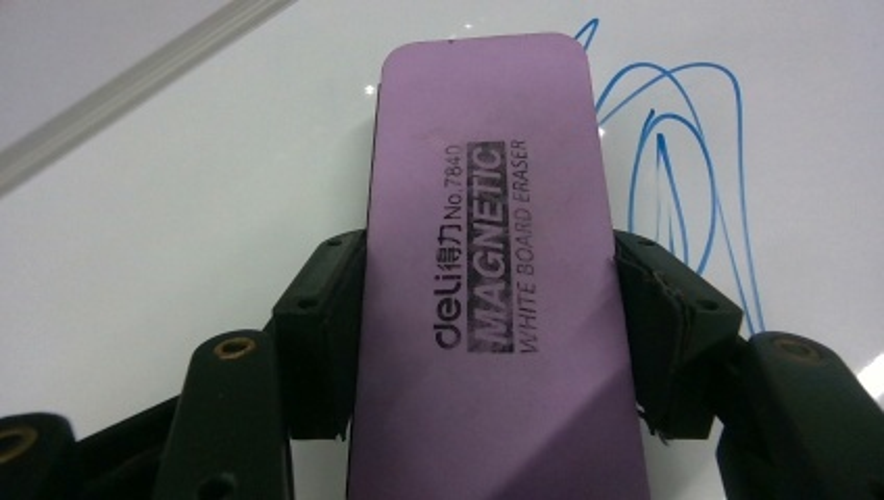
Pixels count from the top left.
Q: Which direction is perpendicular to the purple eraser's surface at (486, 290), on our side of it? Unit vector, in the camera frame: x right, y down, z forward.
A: [-0.08, -0.35, -0.94]
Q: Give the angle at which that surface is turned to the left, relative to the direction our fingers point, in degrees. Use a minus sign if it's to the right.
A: 6
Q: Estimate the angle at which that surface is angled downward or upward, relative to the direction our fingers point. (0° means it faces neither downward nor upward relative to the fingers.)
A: 38° up
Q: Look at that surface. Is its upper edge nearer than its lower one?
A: no
